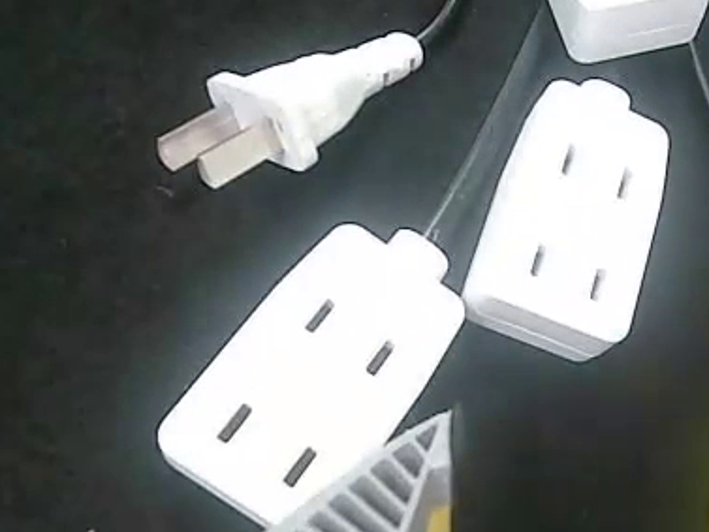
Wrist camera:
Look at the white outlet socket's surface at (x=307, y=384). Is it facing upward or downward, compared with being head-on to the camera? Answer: Upward.
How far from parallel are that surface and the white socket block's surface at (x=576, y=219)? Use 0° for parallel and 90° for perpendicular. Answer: 3°.
